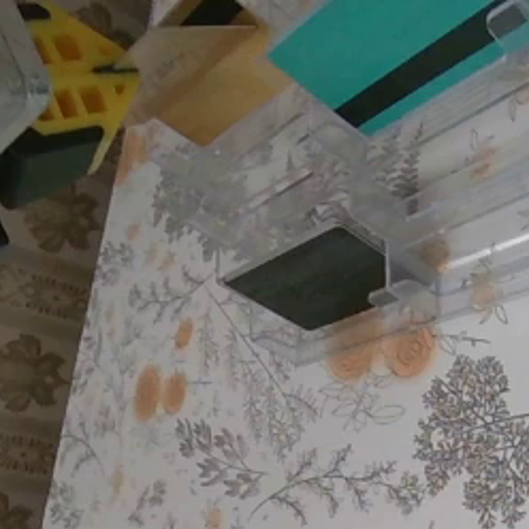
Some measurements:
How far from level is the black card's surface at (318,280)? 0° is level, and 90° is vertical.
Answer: 82 degrees.
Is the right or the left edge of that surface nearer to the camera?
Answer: Right.
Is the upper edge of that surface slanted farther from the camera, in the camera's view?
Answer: Nope.
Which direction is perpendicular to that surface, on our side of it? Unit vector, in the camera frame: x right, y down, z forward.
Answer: [-0.17, 0.86, -0.48]
